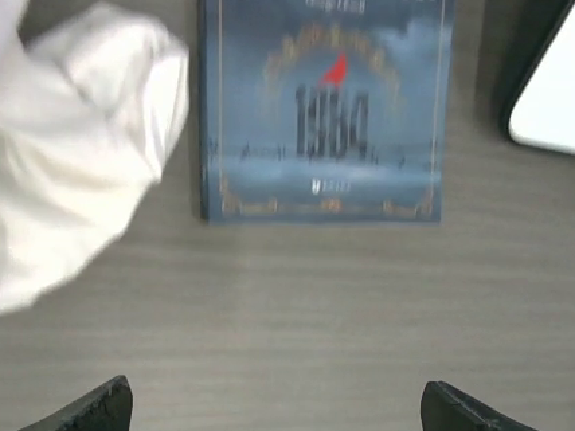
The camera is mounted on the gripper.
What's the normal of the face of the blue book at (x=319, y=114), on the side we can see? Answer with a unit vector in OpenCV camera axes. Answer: (0.28, -0.02, -0.96)
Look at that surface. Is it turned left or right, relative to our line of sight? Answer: Right
